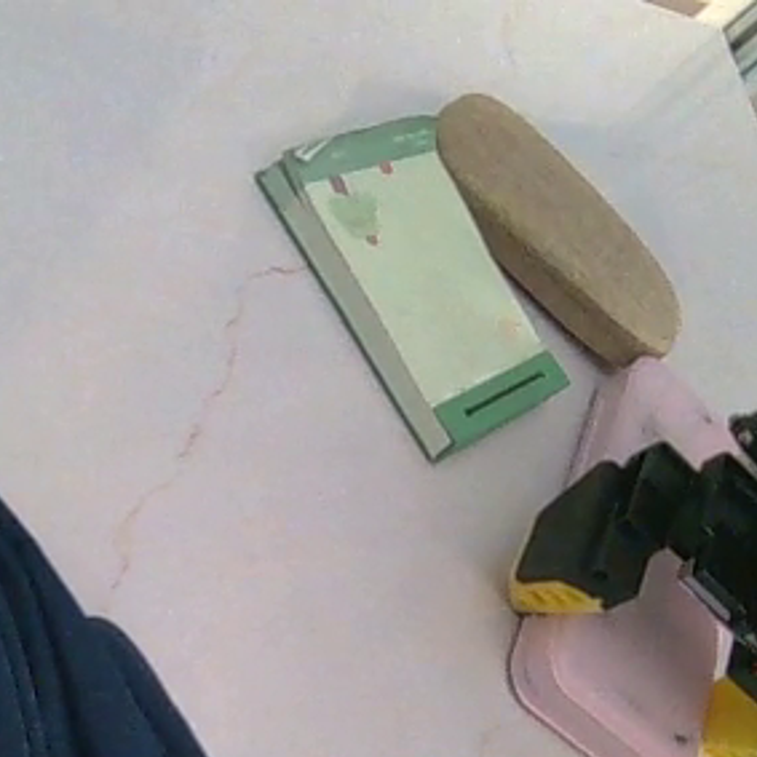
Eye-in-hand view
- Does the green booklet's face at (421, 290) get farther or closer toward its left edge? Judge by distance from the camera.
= closer
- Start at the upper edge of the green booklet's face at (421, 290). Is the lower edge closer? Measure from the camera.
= yes
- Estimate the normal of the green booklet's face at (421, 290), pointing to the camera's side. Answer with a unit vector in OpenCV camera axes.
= x=0.60, y=-0.44, z=-0.67
